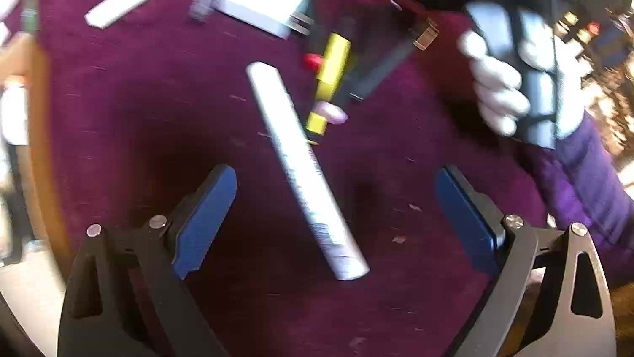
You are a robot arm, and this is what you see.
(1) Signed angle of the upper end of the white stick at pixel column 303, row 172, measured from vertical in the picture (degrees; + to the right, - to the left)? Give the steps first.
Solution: Ends: upper column 258, row 61; lower column 356, row 278
Result: -24
